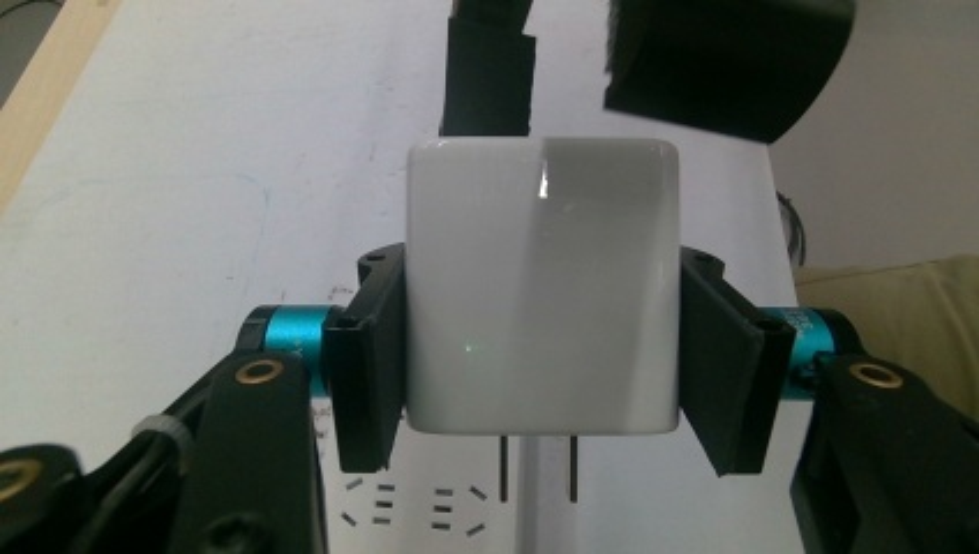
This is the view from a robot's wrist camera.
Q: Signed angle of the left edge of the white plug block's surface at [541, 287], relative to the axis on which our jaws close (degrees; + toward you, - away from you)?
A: 0
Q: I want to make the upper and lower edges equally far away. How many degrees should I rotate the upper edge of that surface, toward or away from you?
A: turn it away from me by 1°
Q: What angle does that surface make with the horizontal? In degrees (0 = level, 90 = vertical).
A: 25°
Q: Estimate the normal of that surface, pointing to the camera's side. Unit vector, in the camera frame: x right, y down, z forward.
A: x=0.00, y=0.00, z=-1.00
